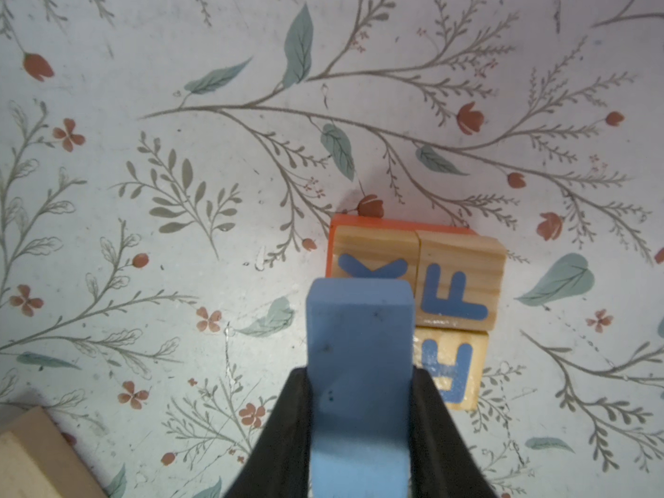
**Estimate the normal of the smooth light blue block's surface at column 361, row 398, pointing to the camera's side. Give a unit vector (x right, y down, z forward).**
(-0.10, 0.32, -0.94)

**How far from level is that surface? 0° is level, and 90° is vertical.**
1 degree.

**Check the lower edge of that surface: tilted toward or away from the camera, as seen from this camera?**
Away.

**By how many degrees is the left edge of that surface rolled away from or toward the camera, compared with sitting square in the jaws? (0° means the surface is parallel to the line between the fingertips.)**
1 degree away.

